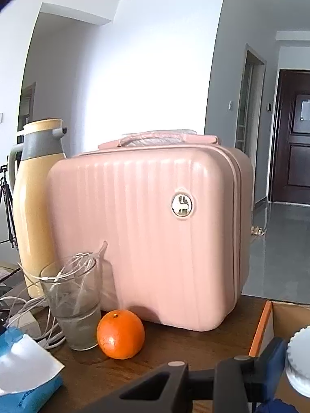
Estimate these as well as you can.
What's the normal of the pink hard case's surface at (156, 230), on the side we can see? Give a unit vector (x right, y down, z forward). (-0.52, 0.22, -0.83)
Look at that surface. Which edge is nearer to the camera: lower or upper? Upper
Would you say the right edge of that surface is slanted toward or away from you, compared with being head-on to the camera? Toward
